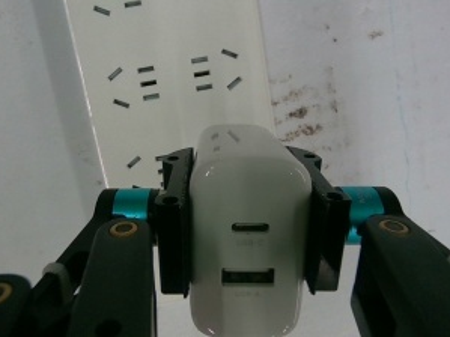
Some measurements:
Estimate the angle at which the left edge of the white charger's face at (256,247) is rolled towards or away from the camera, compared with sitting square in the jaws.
Towards by 1°.
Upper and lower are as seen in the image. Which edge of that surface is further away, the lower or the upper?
Lower.
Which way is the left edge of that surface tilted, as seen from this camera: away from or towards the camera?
Towards.
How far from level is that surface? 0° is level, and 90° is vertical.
3°.
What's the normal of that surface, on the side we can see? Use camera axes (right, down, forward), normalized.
[0.08, 0.24, -0.97]
